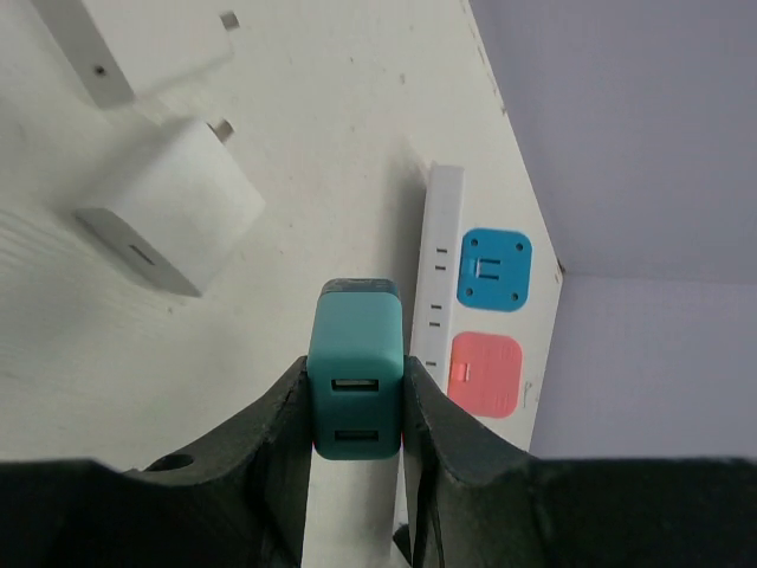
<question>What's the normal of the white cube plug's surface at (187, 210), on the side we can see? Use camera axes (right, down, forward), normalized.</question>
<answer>(0.82, 0.05, -0.57)</answer>
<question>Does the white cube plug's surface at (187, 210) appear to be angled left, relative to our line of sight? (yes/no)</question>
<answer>No.</answer>
